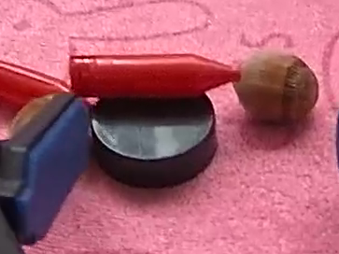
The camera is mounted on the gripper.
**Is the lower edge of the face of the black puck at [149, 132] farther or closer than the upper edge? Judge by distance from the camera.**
Closer

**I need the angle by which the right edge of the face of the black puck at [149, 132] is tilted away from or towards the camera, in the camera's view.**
0 deg

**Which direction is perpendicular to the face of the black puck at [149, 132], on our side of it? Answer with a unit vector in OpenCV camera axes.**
(0.01, -0.67, -0.75)

